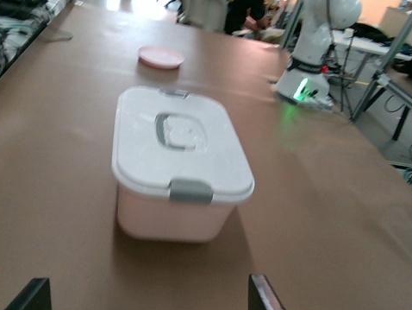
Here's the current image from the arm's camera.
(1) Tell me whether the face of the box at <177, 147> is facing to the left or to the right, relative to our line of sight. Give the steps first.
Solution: Normal (right, down, forward): (0.27, -0.79, -0.55)
Result: Right.
